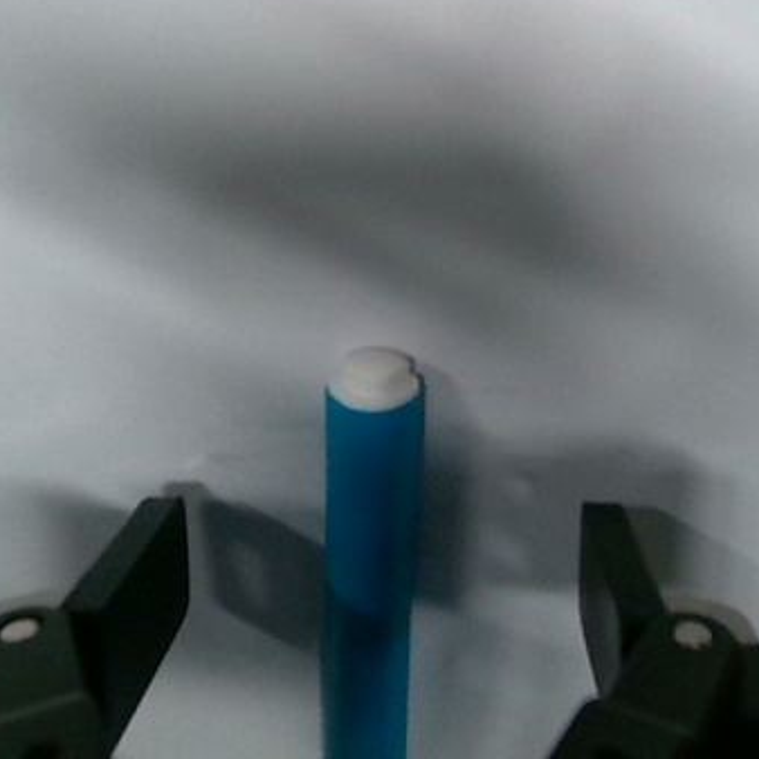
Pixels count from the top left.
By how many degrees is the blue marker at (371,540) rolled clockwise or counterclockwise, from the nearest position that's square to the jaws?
4 degrees CW.
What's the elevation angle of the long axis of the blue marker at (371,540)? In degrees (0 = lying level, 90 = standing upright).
1 degree.
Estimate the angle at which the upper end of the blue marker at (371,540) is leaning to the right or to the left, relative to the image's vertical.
2 degrees right.
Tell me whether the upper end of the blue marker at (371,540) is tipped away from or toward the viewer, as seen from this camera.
Toward.
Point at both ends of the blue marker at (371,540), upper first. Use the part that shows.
(378,351) and (363,757)
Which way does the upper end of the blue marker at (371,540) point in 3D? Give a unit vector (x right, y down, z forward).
x=0.03, y=-0.92, z=-0.40
